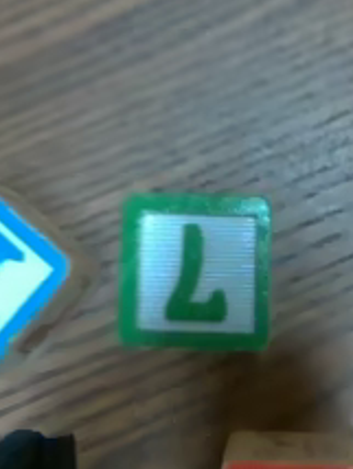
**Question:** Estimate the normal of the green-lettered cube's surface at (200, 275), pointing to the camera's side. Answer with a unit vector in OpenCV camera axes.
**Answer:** (-0.11, -0.07, -0.99)

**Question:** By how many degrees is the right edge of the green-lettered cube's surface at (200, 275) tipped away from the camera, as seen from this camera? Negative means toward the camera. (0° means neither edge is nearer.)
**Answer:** -5

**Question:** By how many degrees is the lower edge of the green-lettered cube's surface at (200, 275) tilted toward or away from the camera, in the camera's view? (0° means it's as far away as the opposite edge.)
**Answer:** Toward by 1°

